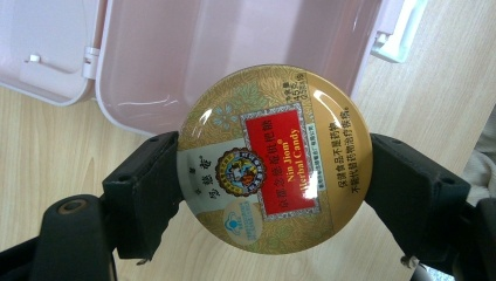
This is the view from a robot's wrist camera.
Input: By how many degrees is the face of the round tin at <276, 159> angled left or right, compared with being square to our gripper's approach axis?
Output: left by 2°
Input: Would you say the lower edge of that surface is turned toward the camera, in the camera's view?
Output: nope
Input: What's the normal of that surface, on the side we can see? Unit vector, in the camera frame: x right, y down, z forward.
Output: [-0.04, 0.18, -0.98]
